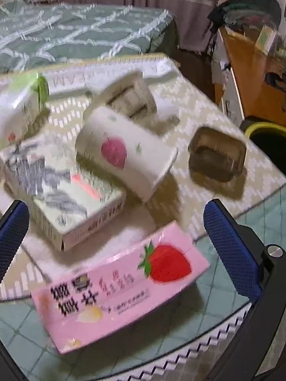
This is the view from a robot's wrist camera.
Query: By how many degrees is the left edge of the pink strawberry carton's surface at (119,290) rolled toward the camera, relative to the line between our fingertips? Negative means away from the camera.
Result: 2
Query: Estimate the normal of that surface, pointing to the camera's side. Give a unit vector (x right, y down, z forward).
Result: [0.14, -0.54, -0.83]
